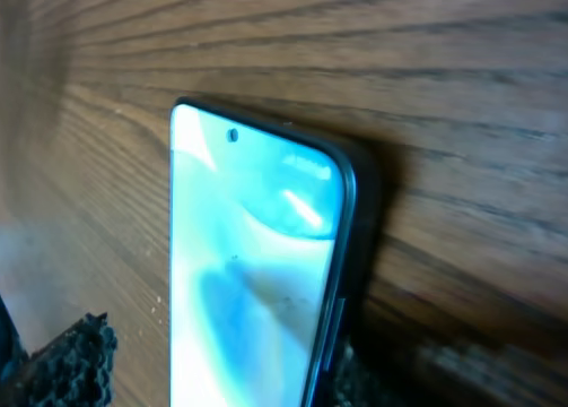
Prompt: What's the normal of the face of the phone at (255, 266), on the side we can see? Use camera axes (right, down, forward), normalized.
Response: (-0.67, 0.19, -0.72)

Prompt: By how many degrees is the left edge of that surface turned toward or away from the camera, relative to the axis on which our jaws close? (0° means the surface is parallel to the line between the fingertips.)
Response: 51° away

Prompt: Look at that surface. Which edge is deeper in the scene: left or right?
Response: left

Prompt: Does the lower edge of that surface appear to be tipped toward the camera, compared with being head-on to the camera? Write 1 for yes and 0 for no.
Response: 0

